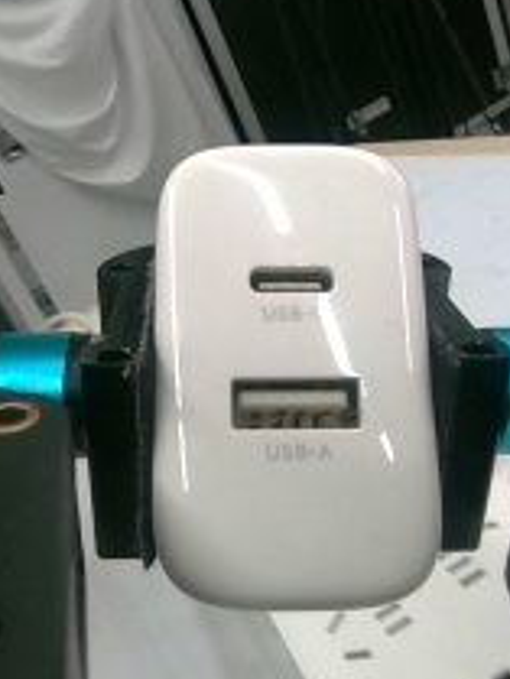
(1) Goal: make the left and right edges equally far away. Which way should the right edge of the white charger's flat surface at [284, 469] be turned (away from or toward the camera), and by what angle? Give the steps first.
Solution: Normal (right, down, forward): x=0.01, y=-0.25, z=-0.97
Result: turn it 3 deg toward the camera
